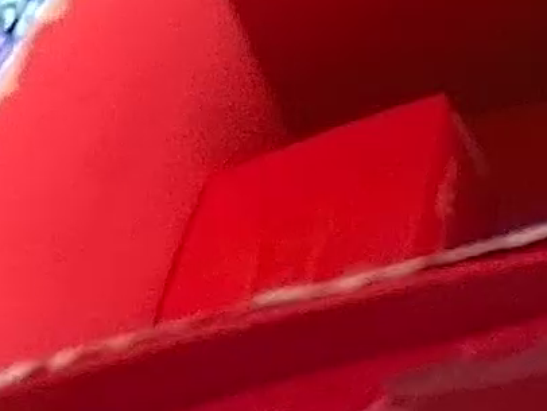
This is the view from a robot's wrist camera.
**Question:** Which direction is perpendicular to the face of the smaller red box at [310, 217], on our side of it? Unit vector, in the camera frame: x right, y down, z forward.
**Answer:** [-0.46, -0.68, -0.57]

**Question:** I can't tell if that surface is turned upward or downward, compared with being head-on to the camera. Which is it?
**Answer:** upward

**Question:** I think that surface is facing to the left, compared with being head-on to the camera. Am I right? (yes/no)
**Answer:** yes

